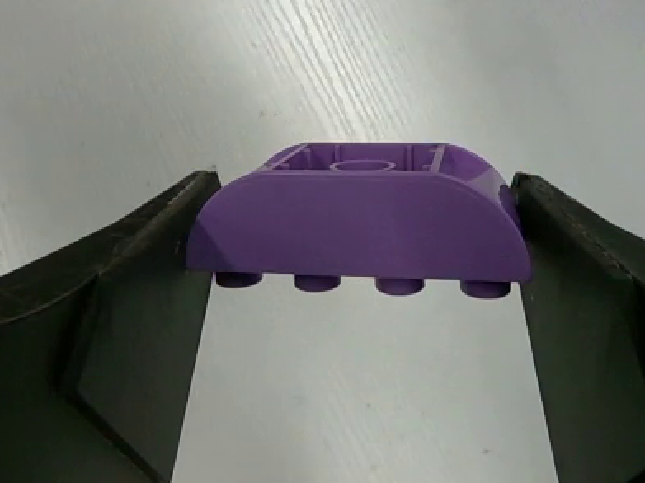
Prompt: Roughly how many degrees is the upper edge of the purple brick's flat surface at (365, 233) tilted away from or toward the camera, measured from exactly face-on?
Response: 20° toward the camera

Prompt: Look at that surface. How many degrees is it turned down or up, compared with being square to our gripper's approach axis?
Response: 41° up

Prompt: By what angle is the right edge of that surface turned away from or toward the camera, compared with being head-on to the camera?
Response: 9° toward the camera

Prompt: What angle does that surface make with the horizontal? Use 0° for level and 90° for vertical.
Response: 31°

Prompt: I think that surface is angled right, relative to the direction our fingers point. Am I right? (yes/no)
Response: No

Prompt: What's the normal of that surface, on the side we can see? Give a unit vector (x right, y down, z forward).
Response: (-0.22, 0.35, -0.91)

